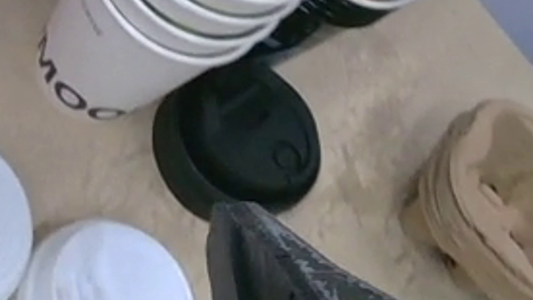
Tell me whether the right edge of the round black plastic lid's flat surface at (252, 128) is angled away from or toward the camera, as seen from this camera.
away

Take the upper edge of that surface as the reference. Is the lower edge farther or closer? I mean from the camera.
closer

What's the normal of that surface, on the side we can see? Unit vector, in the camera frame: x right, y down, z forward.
x=0.54, y=-0.37, z=-0.76

